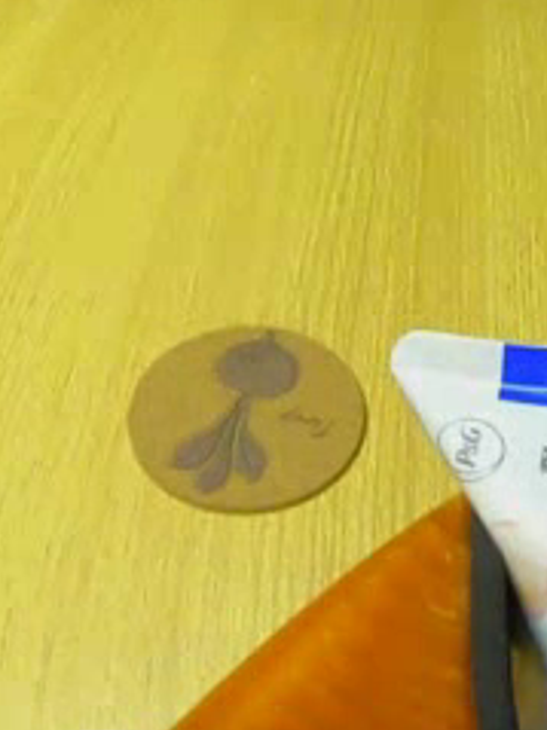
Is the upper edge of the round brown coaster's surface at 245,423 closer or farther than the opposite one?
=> farther
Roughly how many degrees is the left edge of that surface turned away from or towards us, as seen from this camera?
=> away by 11°
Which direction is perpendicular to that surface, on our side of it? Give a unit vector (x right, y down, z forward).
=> (-0.14, -0.52, -0.84)
